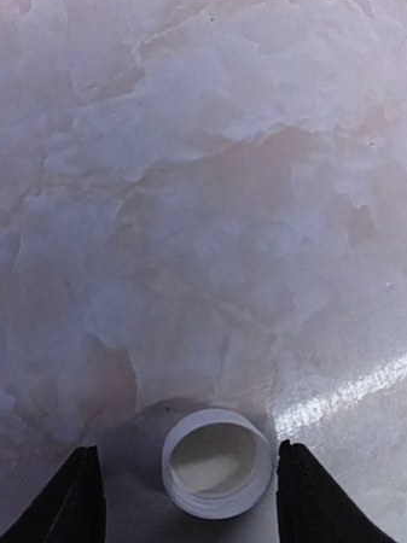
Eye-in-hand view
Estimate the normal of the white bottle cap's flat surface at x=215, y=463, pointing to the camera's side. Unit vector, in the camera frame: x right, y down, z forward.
(0.12, -0.05, -0.99)
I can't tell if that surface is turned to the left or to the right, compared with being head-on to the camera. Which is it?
Right.
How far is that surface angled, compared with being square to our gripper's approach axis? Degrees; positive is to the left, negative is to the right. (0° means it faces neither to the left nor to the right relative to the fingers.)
-6
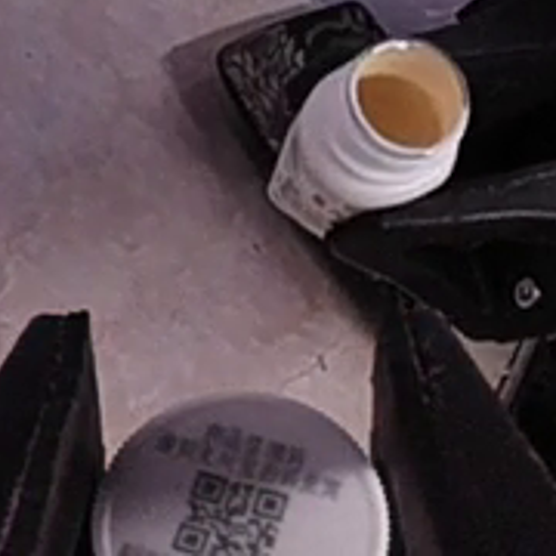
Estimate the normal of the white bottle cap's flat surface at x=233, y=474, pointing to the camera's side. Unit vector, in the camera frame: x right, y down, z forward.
(0.02, -0.38, -0.93)
